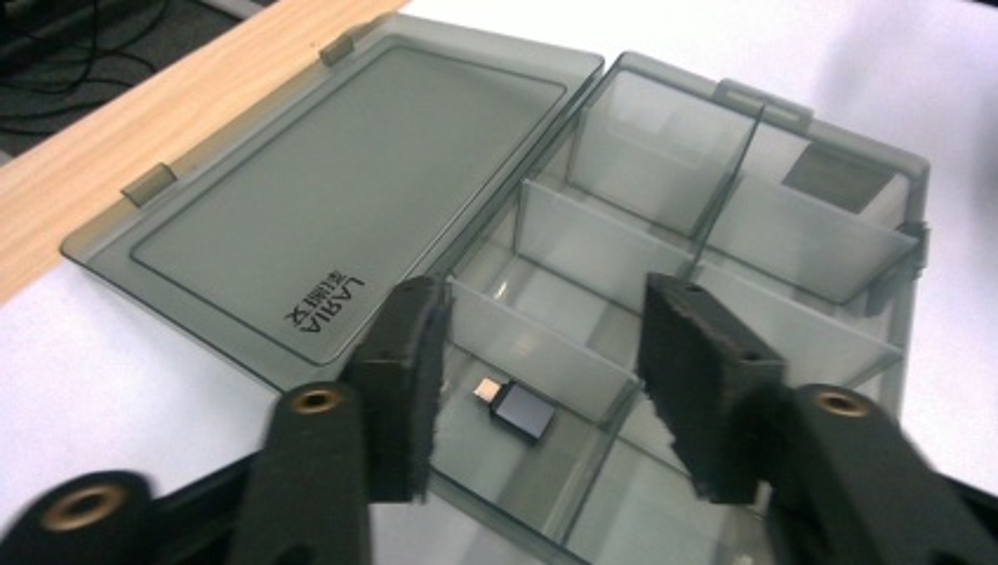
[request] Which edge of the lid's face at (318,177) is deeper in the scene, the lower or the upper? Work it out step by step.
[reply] Normal (right, down, forward): x=0.06, y=-0.56, z=-0.83
Result: Upper.
